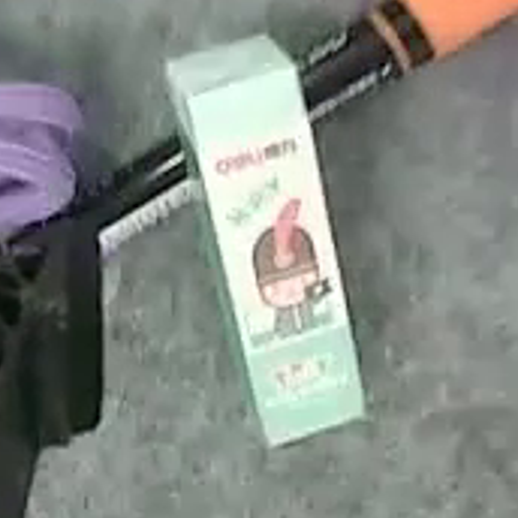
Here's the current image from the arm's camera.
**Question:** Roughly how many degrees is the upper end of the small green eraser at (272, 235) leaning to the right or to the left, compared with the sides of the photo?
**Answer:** To the left by 13 degrees.

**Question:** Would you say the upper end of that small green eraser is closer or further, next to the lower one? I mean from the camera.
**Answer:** Closer.

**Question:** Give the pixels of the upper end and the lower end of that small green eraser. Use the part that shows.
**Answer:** (228, 43) and (318, 435)

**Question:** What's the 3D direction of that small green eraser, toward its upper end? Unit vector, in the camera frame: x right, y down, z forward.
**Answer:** (-0.21, -0.89, -0.40)

